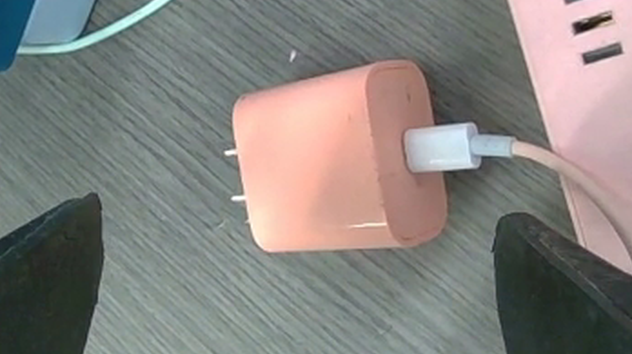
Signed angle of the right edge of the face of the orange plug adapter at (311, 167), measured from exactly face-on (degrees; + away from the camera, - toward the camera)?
-38
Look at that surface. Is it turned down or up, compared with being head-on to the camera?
Down
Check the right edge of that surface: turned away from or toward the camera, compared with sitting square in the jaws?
Toward
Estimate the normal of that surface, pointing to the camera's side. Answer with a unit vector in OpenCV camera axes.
(-0.61, 0.17, -0.78)
